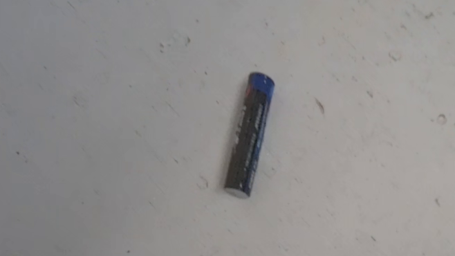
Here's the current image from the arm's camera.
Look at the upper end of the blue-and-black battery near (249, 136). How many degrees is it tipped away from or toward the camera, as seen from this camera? away from the camera by 20 deg
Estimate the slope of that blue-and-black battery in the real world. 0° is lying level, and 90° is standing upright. 2 deg
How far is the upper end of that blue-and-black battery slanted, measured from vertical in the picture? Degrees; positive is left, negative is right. -12
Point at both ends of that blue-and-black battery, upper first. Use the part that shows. (263, 73) and (236, 196)
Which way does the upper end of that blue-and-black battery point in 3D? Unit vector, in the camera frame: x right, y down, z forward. (0.26, -0.91, 0.33)
